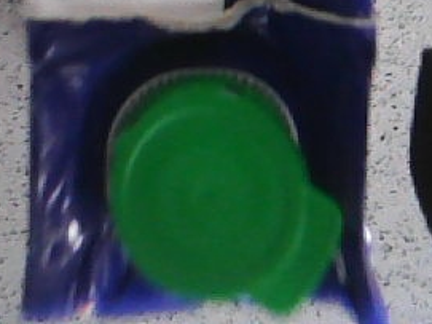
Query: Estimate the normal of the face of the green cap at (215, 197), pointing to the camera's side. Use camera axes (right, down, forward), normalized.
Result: (-0.11, 0.14, -0.98)
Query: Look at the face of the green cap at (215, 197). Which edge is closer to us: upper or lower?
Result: Upper.
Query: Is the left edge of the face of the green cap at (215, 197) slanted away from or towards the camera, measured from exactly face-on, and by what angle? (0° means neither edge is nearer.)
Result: Away by 6 degrees.
